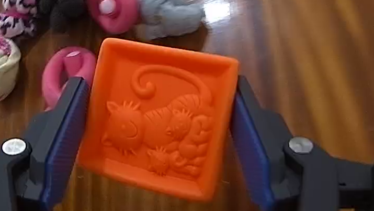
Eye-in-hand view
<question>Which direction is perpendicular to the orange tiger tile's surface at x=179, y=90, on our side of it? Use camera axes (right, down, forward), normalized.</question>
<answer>[-0.12, -0.02, -0.99]</answer>
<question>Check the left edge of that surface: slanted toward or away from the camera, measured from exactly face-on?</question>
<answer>Away from the camera.</answer>
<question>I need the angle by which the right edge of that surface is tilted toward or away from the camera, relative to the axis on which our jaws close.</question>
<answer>Toward the camera by 13°.</answer>
